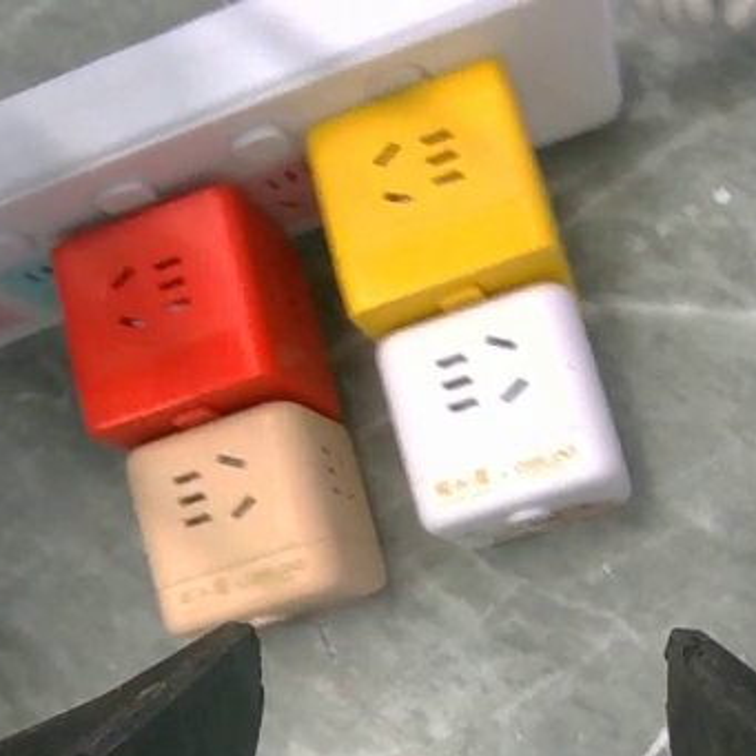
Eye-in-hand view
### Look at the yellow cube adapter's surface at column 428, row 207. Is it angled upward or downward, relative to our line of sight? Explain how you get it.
Normal (right, down, forward): x=-0.35, y=-0.24, z=-0.91
Result: up

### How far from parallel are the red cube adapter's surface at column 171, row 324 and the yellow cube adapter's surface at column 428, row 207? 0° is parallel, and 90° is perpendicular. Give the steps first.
Normal (right, down, forward): x=-0.34, y=-0.23, z=-0.91
Other normal: x=-0.35, y=-0.24, z=-0.91
Result: 1 degree

